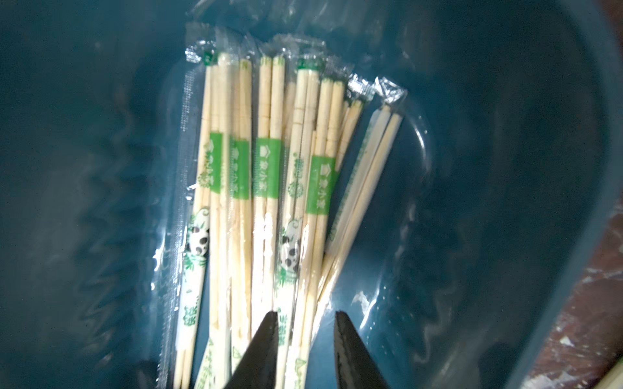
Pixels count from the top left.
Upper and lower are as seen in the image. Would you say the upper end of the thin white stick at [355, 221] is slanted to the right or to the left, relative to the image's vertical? right
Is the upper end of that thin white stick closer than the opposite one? yep
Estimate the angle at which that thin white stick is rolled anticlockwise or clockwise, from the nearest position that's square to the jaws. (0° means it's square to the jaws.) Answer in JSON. {"direction": "clockwise", "degrees": 22}
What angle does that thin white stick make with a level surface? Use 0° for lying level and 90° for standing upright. 6°
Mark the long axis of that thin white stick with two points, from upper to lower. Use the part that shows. [398, 114] and [311, 330]
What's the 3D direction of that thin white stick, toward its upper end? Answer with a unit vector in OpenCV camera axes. [0.37, -0.92, -0.10]
